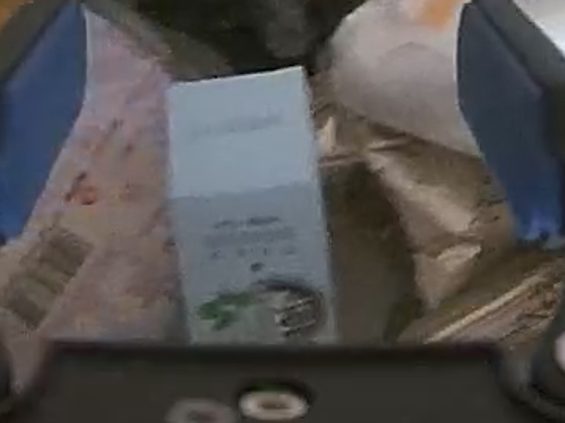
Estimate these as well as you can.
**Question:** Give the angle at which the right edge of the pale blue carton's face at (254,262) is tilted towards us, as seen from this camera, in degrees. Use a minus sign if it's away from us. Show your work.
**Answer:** Normal (right, down, forward): (-0.08, 0.45, -0.89)
Result: 6

